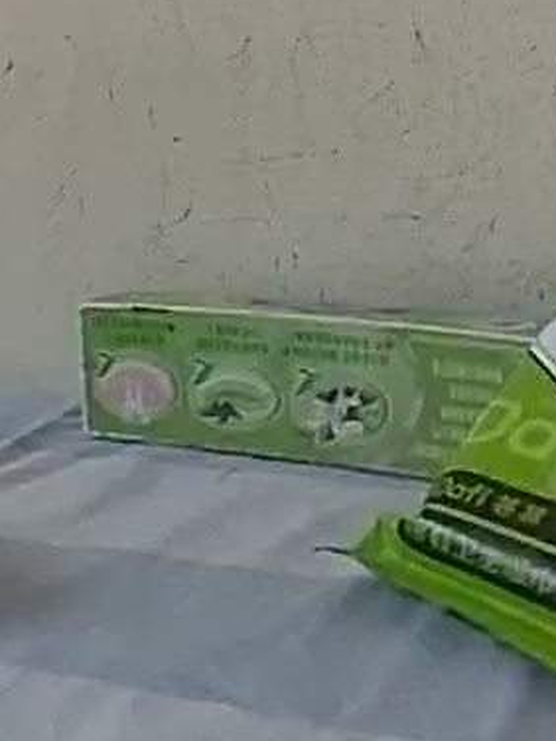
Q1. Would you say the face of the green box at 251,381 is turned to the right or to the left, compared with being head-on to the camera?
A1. Left

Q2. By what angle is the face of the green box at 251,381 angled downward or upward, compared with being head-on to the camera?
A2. Down by 1°

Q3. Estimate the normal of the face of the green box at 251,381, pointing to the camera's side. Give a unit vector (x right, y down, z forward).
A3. (-0.46, 0.01, -0.89)

